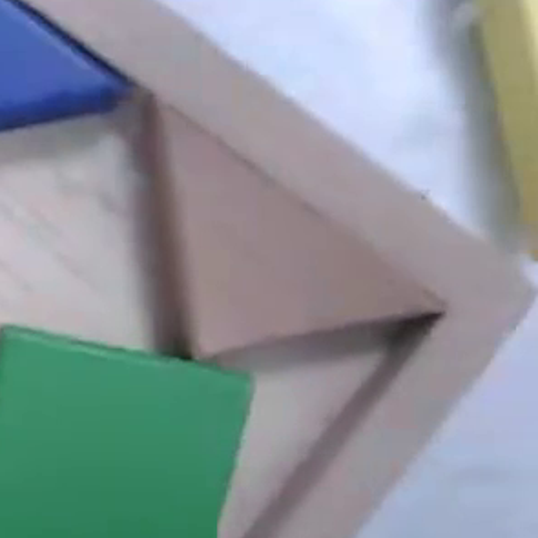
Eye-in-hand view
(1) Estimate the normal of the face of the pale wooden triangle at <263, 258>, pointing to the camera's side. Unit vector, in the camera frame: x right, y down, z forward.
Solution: [0.35, -0.06, -0.94]
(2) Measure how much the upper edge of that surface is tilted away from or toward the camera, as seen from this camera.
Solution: Away from the camera by 5°.
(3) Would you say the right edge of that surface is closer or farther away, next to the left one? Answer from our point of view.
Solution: Farther away.
